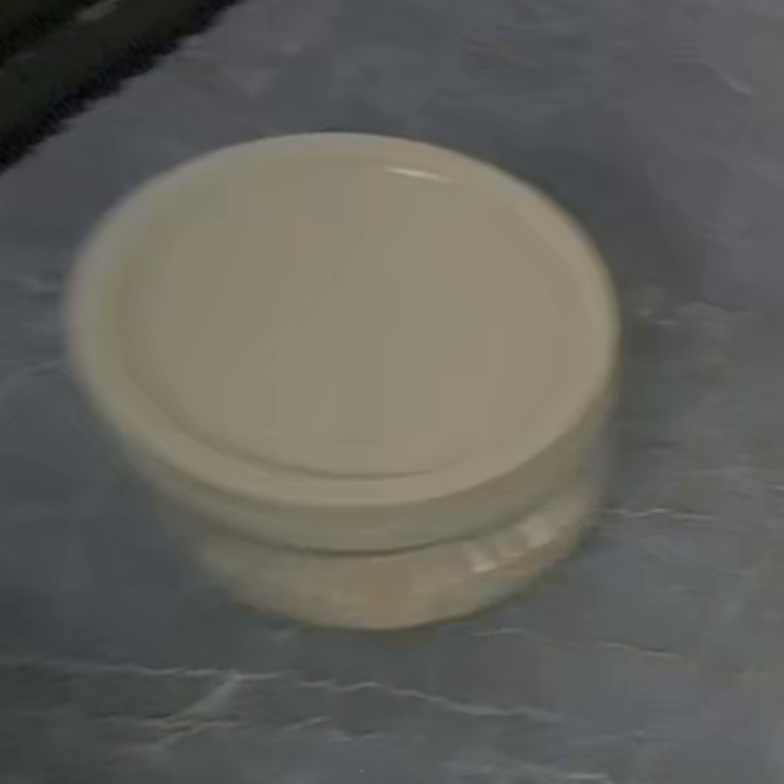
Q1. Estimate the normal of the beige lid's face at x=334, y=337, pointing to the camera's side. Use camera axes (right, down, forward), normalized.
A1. [-0.07, -0.46, -0.89]

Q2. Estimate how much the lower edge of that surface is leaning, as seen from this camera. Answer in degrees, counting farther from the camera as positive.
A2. -29

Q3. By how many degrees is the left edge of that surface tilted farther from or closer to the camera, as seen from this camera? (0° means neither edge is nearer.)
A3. farther by 6 deg

